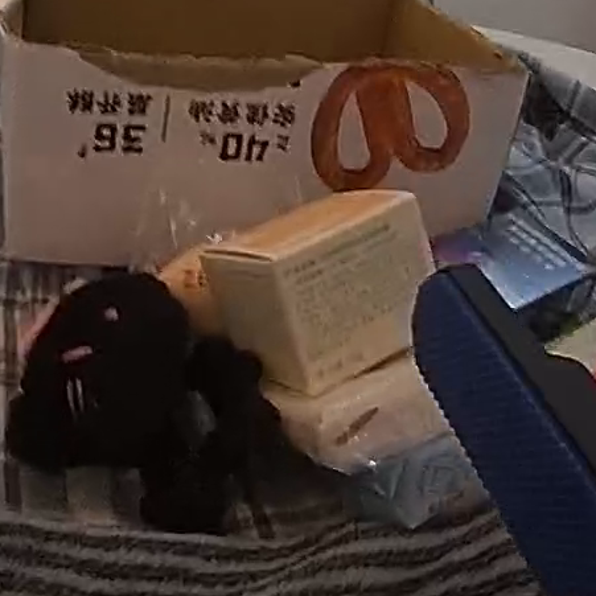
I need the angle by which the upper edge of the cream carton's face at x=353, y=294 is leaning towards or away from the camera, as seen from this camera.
8 degrees towards

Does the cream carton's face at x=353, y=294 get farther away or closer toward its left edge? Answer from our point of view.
Closer

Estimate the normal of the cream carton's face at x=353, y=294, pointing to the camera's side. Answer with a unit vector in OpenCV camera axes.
x=0.47, y=0.13, z=-0.87

